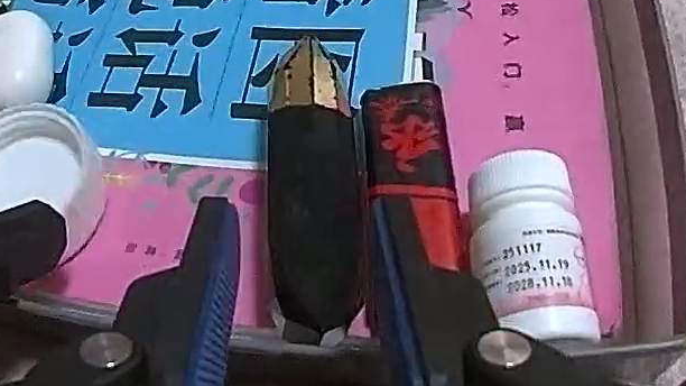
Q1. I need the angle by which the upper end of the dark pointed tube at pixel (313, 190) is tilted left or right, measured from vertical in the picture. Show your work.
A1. Ends: upper (304, 37); lower (321, 342)
Result: left by 3 degrees

